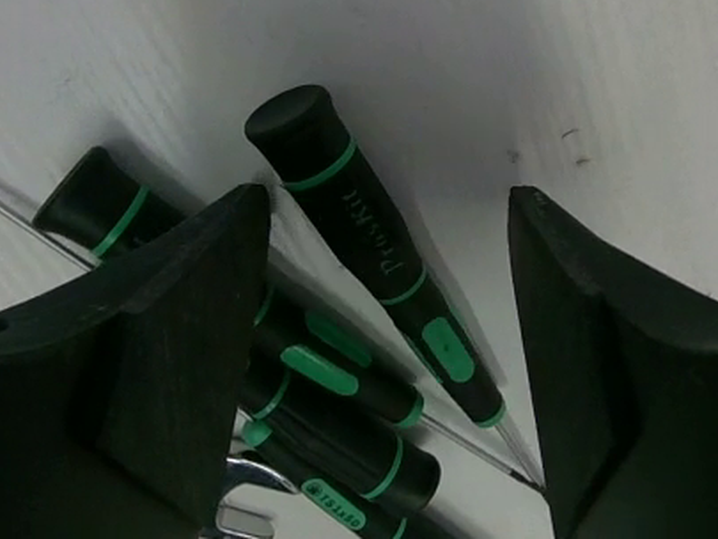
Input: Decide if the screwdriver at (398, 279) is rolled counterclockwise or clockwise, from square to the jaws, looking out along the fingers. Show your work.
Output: Ends: upper (272, 98); lower (537, 478)
Axis, lower to upper (right, down, forward): (-0.49, -0.66, -0.57)
Fingers: (0.04, -0.89, 0.46)
Result: Counterclockwise.
